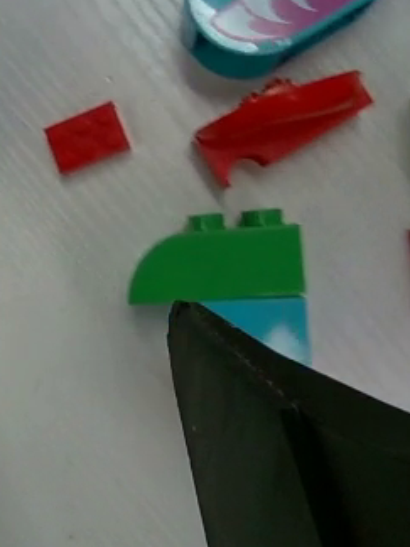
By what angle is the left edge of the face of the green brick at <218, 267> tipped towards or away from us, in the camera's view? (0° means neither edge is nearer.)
Towards by 5°
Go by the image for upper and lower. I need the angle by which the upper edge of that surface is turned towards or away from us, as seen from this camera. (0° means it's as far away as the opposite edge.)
Towards by 4°
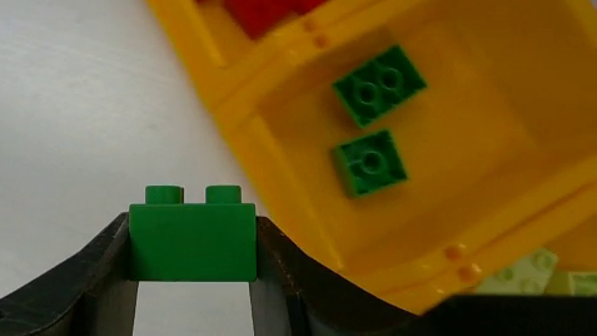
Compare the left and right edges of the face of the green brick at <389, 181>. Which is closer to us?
Left
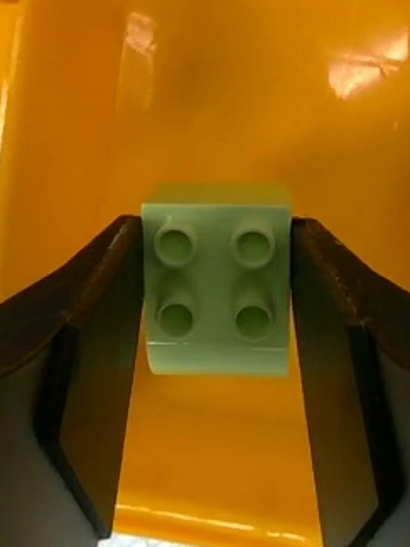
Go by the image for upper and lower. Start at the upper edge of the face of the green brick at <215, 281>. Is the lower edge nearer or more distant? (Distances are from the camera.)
More distant
